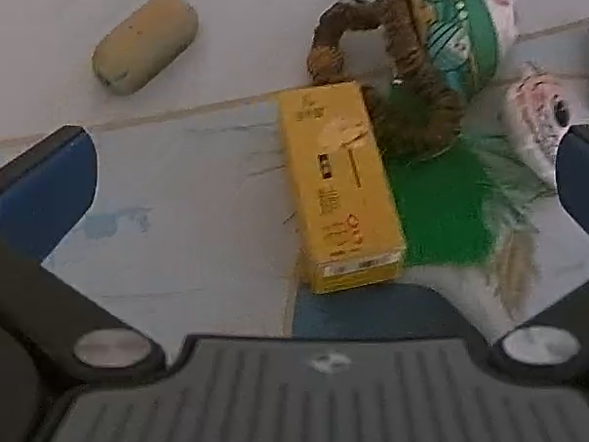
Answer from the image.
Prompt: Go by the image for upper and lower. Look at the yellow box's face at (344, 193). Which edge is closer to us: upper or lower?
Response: the lower edge

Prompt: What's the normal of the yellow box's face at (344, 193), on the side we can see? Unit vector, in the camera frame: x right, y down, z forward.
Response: [0.00, -0.32, -0.95]

